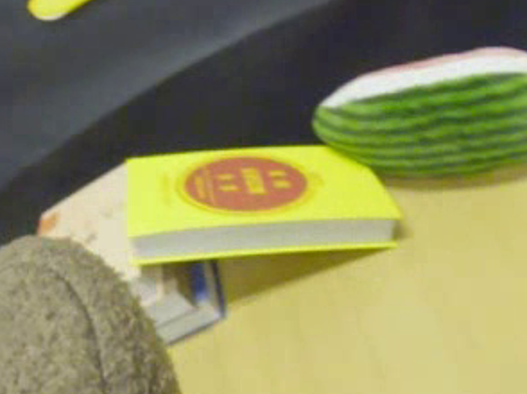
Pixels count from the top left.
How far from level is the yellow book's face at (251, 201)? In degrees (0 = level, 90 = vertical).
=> 28 degrees.
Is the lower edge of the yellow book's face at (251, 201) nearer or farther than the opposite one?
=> Nearer.
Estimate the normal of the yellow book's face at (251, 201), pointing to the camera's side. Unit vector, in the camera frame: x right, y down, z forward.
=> (-0.01, -0.86, -0.51)
